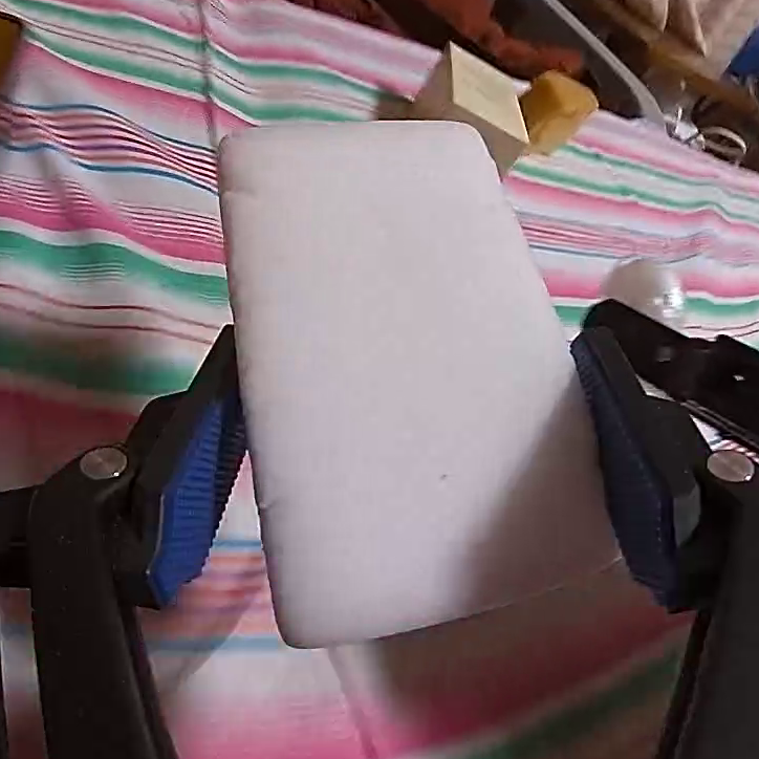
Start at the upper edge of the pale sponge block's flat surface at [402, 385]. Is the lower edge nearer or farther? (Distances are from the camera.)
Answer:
Nearer
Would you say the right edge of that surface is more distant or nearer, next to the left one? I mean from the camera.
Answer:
More distant
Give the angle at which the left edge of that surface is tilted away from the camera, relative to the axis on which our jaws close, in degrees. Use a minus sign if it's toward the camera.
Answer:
-9
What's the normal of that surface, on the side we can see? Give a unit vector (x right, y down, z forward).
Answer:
(0.12, -0.35, -0.93)
